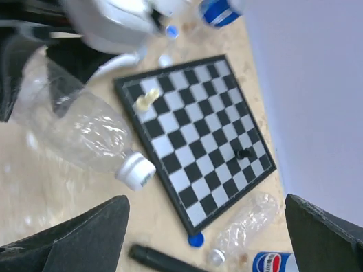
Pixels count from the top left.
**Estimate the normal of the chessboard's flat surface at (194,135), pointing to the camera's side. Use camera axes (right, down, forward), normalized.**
(0.53, -0.29, -0.80)

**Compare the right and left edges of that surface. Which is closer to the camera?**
left

